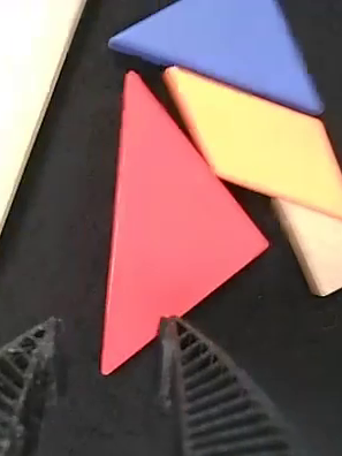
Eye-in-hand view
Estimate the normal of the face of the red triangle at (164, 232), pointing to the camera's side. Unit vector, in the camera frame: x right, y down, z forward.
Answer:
(0.19, 0.11, -0.98)
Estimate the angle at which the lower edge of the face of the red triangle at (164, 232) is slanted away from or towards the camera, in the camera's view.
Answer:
7° away.
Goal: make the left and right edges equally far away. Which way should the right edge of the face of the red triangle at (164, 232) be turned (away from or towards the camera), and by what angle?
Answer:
Turn it 10° towards the camera.
